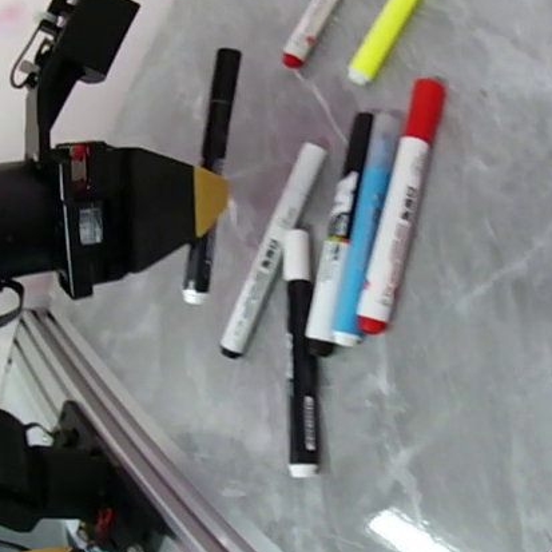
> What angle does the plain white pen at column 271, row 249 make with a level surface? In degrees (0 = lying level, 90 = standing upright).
2°
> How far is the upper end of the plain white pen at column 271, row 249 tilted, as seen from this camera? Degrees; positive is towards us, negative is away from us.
5
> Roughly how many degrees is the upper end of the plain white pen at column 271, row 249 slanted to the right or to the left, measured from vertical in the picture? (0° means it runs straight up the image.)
23° right
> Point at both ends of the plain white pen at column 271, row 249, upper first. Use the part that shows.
column 316, row 144 and column 228, row 355
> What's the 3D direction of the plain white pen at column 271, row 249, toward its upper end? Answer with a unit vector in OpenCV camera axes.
x=0.38, y=-0.92, z=-0.12
